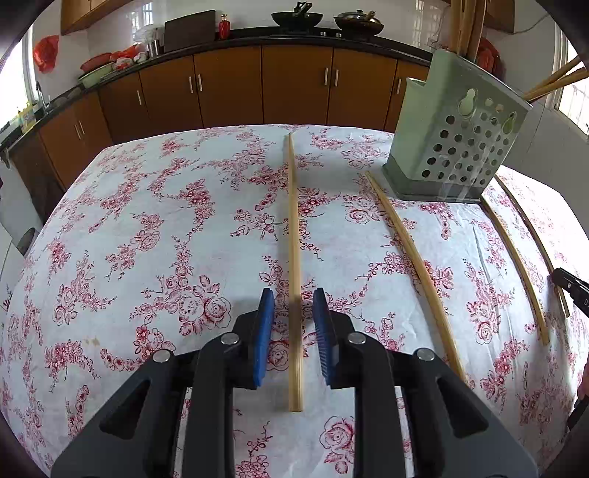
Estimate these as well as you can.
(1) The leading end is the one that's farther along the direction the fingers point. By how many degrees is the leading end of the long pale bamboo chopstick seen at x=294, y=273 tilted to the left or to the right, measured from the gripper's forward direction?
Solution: 1 deg left
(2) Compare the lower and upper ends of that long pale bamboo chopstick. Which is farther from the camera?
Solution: upper
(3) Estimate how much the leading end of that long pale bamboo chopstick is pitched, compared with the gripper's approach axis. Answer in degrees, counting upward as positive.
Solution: 36
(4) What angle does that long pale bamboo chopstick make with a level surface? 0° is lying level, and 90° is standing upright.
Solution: 0 deg
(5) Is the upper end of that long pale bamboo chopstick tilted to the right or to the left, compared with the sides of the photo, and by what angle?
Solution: 1 deg left
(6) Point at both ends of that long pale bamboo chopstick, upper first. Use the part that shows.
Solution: x=291, y=132 and x=297, y=411
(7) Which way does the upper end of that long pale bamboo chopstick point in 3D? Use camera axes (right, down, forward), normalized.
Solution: x=-0.02, y=-0.79, z=0.62
